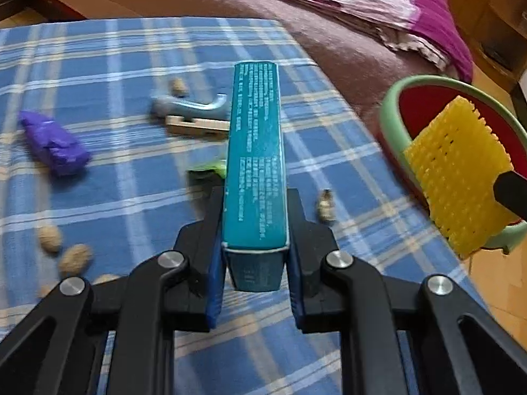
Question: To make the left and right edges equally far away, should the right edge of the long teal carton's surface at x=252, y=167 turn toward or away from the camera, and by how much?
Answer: turn it away from the camera by 5 degrees

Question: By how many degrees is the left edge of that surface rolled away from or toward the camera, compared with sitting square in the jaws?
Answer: away from the camera by 3 degrees

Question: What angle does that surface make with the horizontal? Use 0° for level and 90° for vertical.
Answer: 16 degrees

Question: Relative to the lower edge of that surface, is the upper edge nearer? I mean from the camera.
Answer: nope

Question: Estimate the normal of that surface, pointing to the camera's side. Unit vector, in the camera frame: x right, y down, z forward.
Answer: [-0.04, -0.50, -0.87]

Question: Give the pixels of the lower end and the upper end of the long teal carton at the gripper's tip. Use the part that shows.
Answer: x=256, y=292 and x=256, y=61

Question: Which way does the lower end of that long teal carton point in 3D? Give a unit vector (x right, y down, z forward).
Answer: [0.01, 0.87, -0.48]

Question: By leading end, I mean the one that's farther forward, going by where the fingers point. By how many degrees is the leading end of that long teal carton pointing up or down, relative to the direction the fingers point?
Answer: up by 31 degrees

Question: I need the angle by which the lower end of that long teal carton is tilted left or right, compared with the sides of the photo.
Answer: 0 degrees

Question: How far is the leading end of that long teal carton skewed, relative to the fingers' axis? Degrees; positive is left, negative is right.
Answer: 0

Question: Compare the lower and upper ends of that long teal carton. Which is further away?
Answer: the upper end

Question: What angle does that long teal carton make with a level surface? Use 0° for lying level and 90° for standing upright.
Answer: 5 degrees

